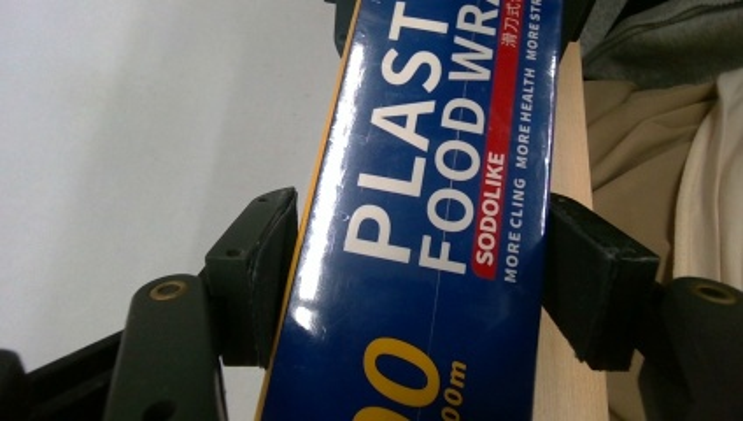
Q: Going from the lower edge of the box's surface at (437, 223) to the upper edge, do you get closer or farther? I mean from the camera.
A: Farther
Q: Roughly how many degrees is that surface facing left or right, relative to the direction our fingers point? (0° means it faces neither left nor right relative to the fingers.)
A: Left by 2°
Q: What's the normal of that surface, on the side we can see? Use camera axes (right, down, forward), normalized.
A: x=-0.03, y=-0.24, z=-0.97
